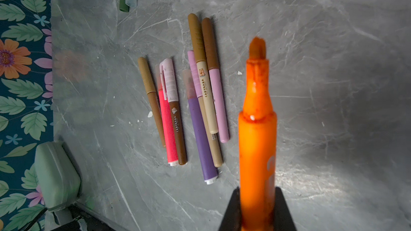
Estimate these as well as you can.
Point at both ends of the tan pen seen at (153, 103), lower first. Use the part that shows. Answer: (165, 147) and (141, 56)
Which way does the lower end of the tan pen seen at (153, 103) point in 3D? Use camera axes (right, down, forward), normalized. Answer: x=0.31, y=0.93, z=-0.21
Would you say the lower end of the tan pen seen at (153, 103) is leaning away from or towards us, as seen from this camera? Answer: towards
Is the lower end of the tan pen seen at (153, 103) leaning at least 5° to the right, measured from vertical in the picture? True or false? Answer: true
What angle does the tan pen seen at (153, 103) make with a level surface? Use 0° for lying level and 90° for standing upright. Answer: 0°
